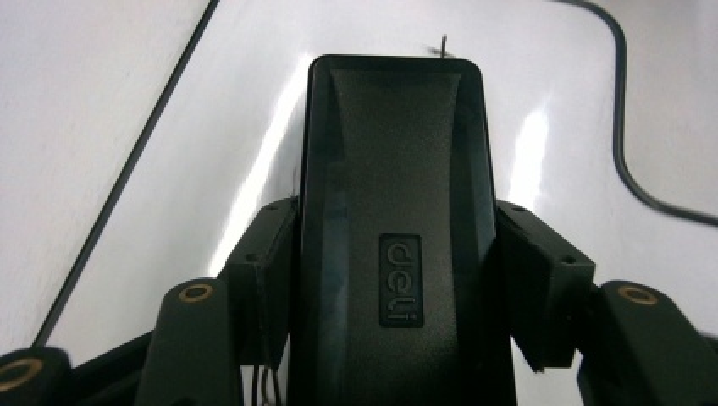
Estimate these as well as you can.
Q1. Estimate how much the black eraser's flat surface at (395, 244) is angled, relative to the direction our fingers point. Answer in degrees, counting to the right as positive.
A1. 2

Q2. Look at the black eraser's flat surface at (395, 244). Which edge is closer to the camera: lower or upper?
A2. lower

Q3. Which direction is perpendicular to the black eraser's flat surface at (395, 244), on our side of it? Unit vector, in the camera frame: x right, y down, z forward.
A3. [0.03, -0.31, -0.95]

